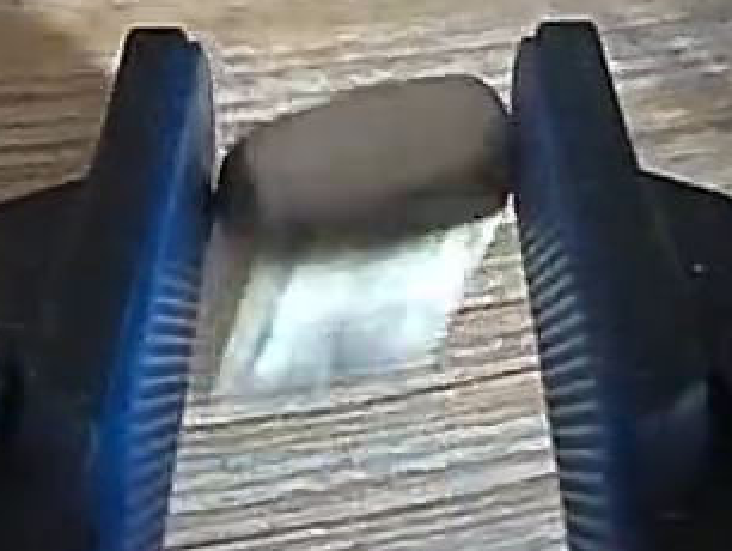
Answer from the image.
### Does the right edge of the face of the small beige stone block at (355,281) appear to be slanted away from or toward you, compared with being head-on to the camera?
Away from me.

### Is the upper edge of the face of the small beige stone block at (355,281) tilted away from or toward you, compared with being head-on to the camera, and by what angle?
Toward me by 58°.

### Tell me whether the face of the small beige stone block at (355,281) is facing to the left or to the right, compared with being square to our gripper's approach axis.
To the right.

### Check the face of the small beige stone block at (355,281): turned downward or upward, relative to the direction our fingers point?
Downward.

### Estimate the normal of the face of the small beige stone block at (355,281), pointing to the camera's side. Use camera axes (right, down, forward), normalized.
x=0.18, y=0.83, z=-0.53

